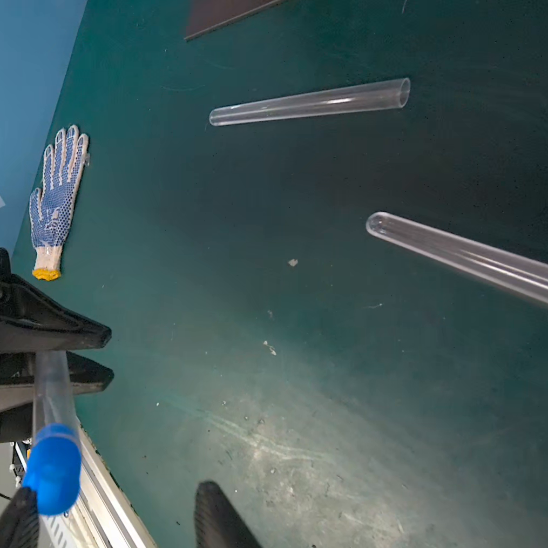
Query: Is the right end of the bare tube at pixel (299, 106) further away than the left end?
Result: No.
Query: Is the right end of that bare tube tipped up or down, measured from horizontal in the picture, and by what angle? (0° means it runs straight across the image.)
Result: 7 deg up.
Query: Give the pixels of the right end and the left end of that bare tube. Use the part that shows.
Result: (409, 92) and (209, 118)
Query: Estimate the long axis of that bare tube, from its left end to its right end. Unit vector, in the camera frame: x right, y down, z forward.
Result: x=0.85, y=0.23, z=-0.48
